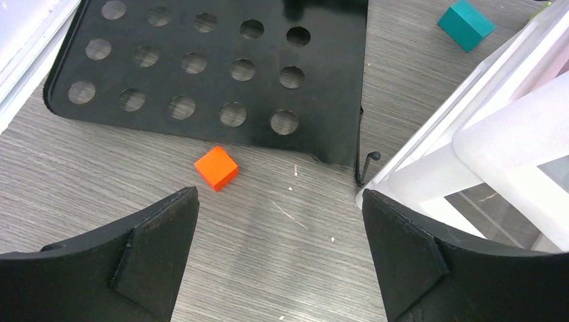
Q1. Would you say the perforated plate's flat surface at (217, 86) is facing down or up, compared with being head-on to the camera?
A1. up

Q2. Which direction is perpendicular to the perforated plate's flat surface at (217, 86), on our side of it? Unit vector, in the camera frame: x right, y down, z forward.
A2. (0.11, -0.32, -0.94)

